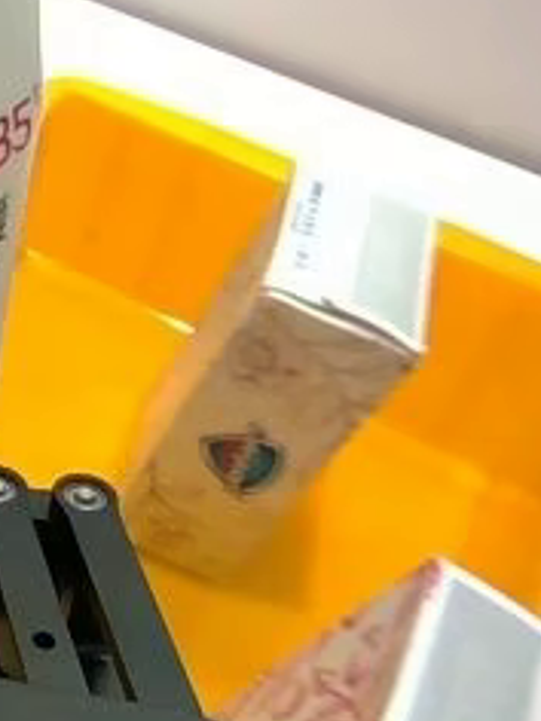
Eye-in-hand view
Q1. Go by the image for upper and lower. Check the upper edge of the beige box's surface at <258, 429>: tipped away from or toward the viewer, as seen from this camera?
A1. toward

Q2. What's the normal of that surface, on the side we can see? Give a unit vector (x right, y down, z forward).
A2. x=-0.20, y=0.57, z=-0.80

